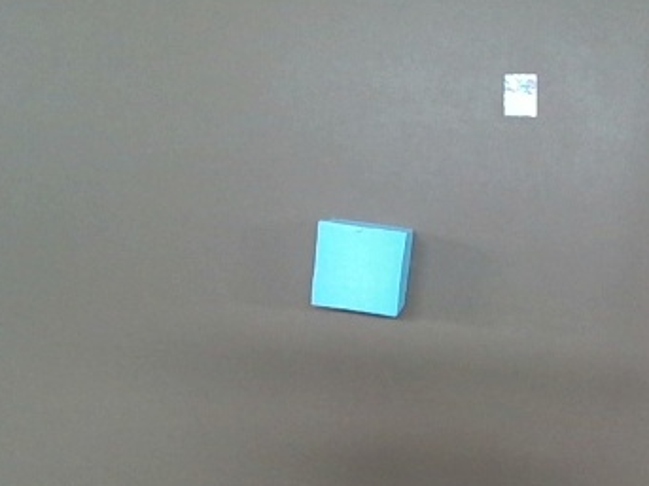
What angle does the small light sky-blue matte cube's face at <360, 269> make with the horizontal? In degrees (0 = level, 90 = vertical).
2°

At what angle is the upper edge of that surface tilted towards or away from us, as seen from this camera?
3° towards

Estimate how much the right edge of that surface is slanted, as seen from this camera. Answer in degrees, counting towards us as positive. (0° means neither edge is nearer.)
9

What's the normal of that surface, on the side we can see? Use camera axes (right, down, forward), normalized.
(-0.20, 0.02, -0.98)

